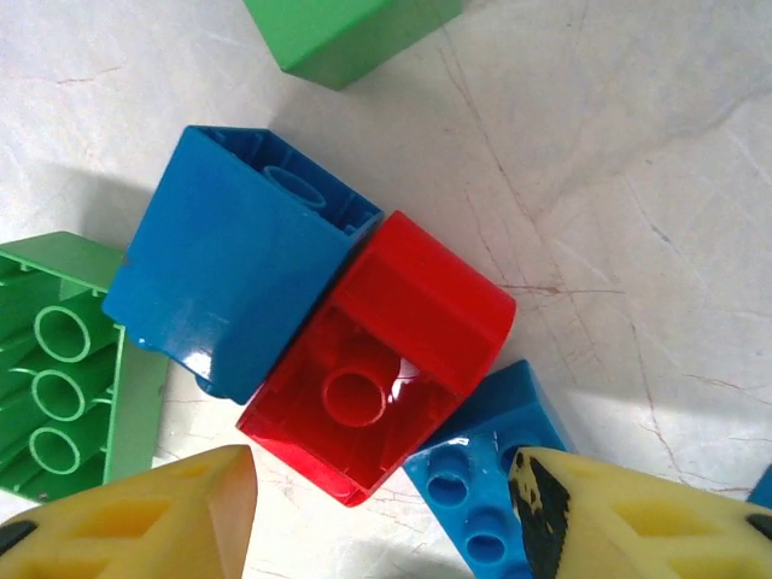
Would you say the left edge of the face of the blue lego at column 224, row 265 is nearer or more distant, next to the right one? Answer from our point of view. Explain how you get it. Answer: Normal (right, down, forward): x=-0.13, y=0.29, z=-0.95
Result: more distant
